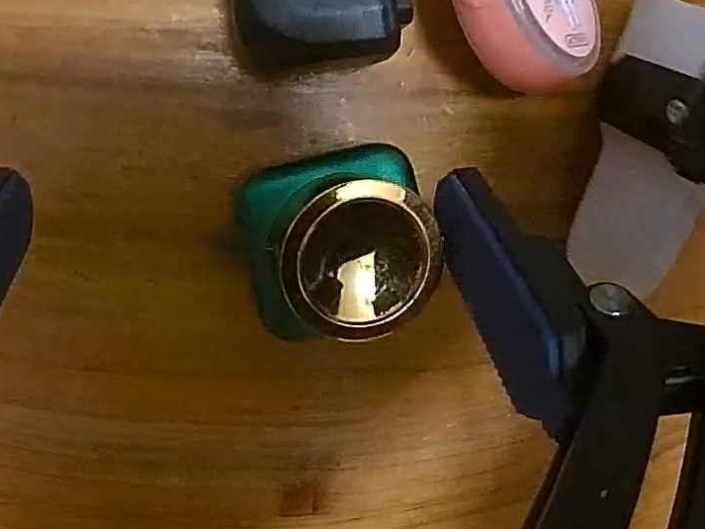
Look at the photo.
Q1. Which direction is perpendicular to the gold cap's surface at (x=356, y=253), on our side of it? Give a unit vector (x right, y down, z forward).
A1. x=0.14, y=0.15, z=-0.98

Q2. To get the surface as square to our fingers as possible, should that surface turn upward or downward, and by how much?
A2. turn it downward by 30°

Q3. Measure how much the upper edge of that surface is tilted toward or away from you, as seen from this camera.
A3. toward me by 8°

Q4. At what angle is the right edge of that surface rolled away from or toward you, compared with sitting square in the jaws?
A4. toward me by 4°

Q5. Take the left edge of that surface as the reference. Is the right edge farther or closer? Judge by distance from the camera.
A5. farther

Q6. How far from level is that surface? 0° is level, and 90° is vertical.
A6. 7°

